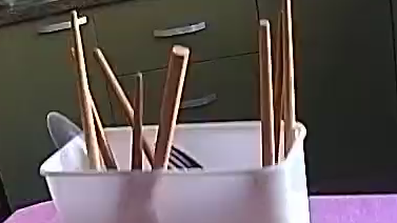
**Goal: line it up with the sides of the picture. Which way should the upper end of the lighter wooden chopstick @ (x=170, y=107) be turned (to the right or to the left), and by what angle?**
Turn it 10 deg to the left.

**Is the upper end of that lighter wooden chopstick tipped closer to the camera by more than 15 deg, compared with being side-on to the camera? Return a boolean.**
True

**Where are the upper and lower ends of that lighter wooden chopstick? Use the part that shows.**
(x=181, y=46) and (x=159, y=169)

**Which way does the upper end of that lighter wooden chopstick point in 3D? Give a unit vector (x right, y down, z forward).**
[0.17, -0.83, -0.53]

